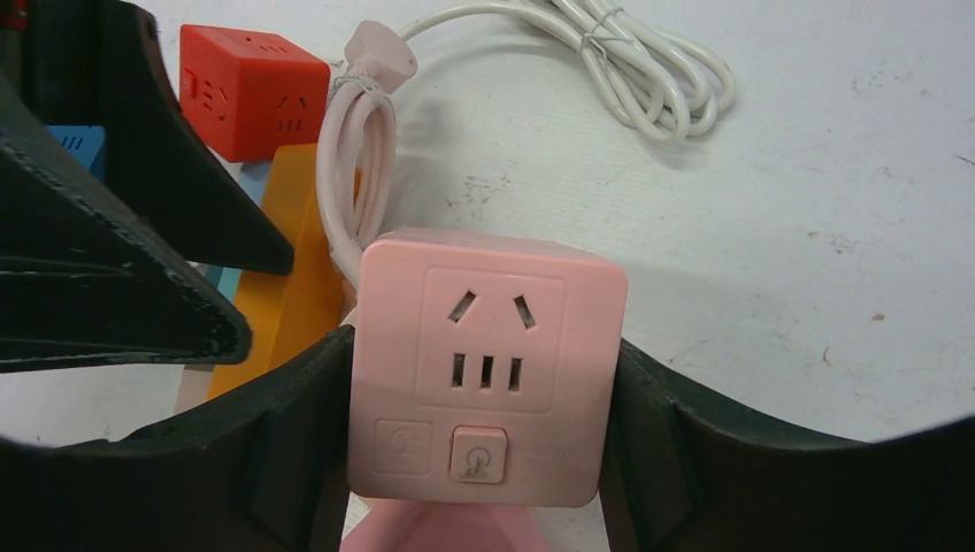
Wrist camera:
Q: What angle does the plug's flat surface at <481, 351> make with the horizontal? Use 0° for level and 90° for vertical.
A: 26 degrees
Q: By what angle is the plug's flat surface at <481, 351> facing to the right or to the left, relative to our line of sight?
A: right by 3 degrees
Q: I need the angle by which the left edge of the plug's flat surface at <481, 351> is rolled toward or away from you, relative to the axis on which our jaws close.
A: toward by 3 degrees
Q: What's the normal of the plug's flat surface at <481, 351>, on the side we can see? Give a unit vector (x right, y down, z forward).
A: (0.07, 0.02, -1.00)
